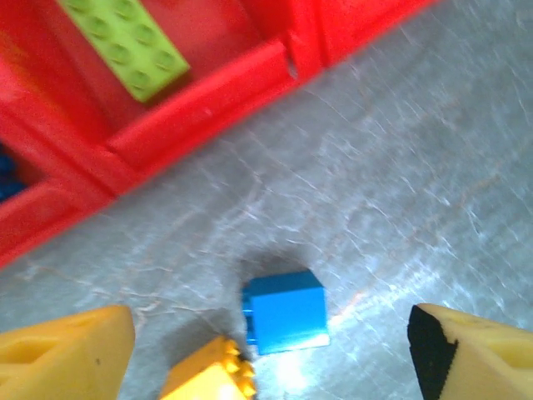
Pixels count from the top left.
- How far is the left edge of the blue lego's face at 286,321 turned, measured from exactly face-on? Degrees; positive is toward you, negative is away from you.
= 8
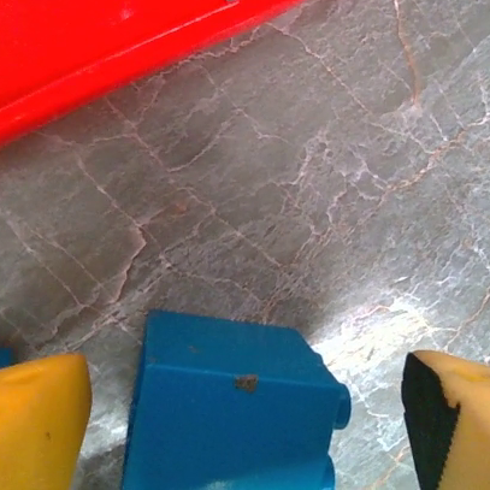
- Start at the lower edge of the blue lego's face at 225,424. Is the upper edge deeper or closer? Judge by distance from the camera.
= Closer
